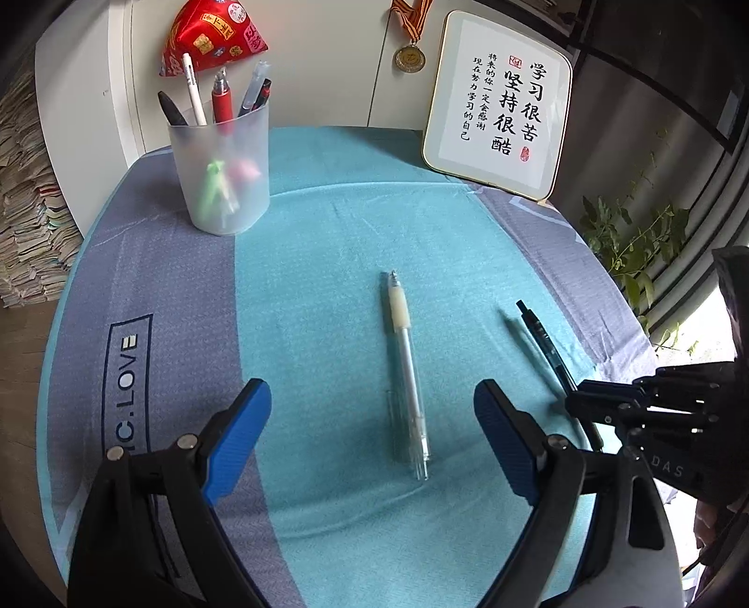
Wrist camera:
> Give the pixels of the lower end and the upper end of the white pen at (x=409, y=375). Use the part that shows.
(x=423, y=480) and (x=393, y=270)
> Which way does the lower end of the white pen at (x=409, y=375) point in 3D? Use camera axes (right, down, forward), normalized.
x=0.09, y=0.83, z=-0.55
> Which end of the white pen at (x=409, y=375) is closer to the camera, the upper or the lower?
lower
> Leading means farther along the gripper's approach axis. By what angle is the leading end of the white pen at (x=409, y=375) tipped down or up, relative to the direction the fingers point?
up by 41°
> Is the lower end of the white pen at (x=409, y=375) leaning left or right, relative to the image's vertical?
right
